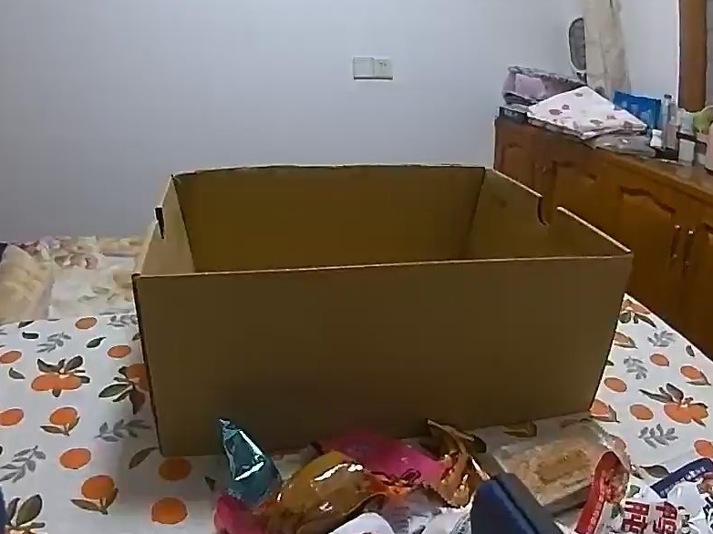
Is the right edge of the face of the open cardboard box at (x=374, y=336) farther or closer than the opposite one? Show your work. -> Normal (right, down, forward): [0.23, 0.41, -0.88]
Result: farther
